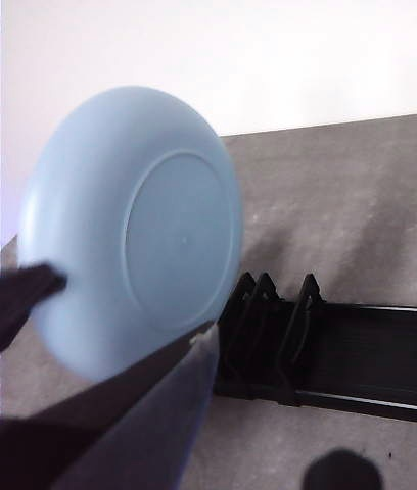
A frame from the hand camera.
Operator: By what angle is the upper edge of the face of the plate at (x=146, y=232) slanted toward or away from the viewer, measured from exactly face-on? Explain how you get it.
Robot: Normal (right, down, forward): x=0.74, y=0.06, z=-0.67
Result: 3 degrees toward the viewer
